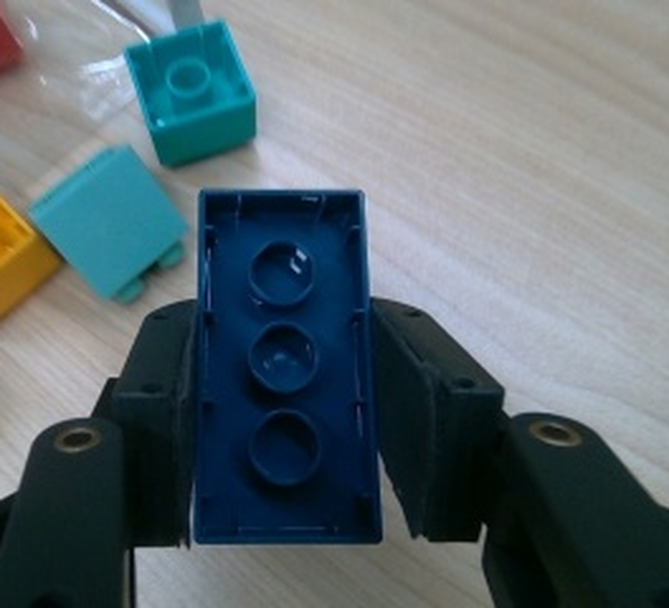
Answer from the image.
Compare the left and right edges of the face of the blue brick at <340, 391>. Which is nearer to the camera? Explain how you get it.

Normal (right, down, forward): [0.17, -0.26, -0.95]
Result: Left.

